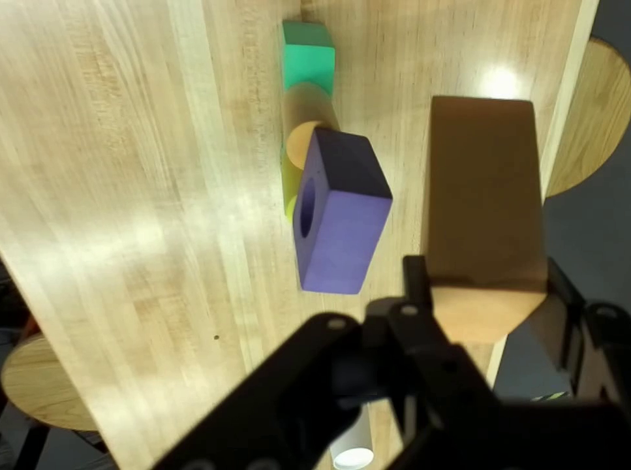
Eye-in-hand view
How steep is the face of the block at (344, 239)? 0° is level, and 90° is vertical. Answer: 2 degrees
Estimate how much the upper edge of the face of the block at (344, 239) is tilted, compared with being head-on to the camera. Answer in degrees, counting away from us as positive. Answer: -38
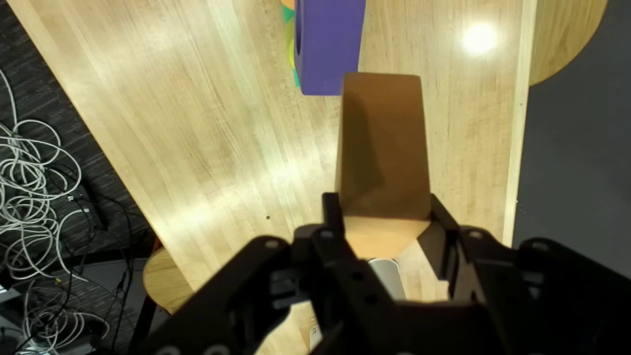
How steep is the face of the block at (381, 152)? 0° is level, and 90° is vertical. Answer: 57 degrees
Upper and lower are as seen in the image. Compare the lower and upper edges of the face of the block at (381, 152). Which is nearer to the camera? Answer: Lower
